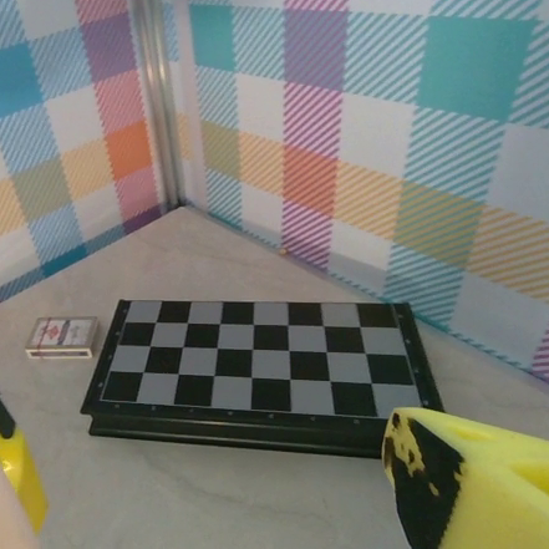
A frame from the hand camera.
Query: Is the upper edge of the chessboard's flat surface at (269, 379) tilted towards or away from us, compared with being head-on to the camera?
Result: Away
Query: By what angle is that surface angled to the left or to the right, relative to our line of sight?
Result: 0 deg
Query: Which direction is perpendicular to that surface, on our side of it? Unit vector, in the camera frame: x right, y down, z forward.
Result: [0.00, -0.77, -0.63]
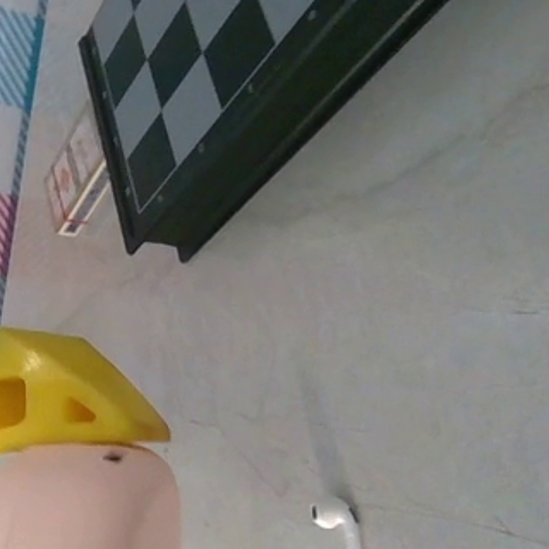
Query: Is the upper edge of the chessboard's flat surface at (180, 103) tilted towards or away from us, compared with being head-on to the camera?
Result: Away
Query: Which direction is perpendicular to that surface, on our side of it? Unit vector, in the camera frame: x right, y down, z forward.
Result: [-0.72, -0.13, -0.68]
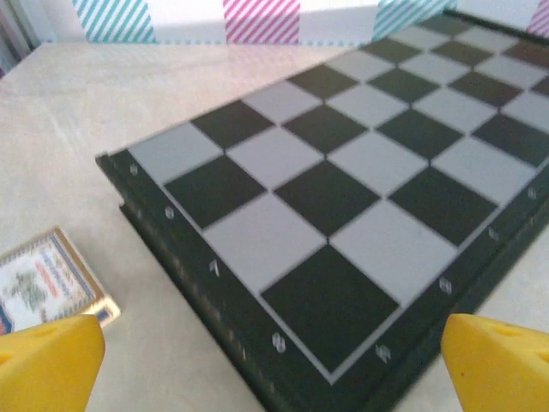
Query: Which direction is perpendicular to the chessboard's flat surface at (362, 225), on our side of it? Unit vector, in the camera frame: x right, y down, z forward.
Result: [0.01, -0.66, -0.75]
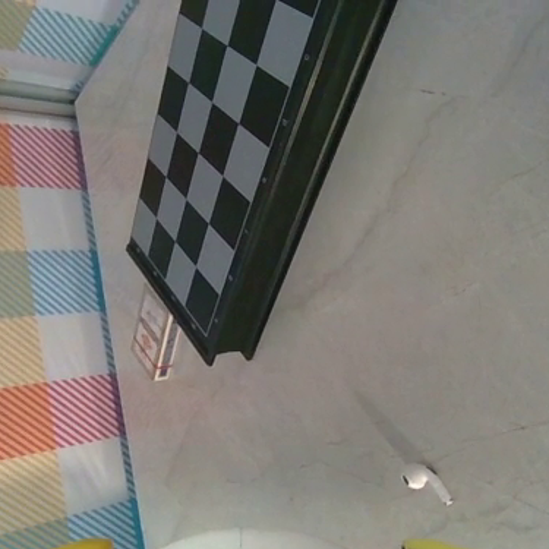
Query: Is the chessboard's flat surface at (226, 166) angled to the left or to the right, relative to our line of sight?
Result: Left
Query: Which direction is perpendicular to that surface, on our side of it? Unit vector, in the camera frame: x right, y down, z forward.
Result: [-0.78, 0.03, -0.63]
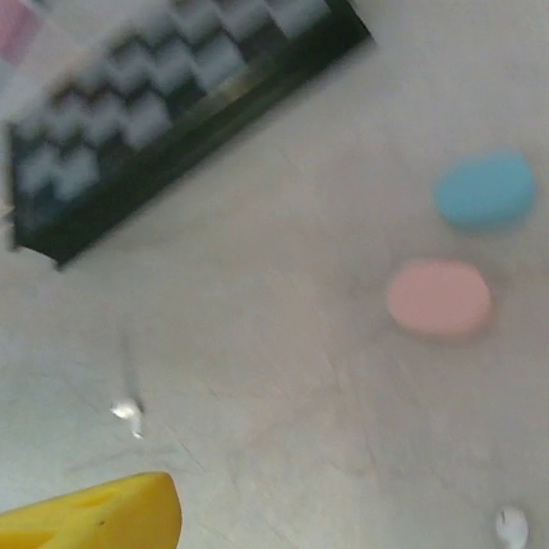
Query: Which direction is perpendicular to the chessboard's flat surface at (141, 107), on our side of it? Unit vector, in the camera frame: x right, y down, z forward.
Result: [-0.56, -0.38, -0.73]
